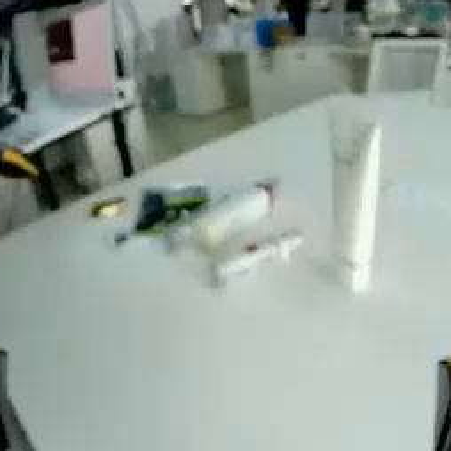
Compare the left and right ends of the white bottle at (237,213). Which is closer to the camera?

Left.

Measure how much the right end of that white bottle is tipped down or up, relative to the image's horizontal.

Up by 30 degrees.

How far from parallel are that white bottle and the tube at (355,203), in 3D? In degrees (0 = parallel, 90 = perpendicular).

89 degrees.

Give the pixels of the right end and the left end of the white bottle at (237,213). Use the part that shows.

(280,189) and (194,237)

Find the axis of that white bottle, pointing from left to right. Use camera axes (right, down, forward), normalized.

x=0.72, y=-0.42, z=0.56

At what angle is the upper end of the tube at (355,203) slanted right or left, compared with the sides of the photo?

Right by 1 degree.

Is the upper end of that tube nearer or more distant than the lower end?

Nearer.

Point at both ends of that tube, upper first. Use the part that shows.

(354,113) and (351,292)

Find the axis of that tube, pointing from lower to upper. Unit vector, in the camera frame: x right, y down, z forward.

x=-0.13, y=-0.87, z=-0.47

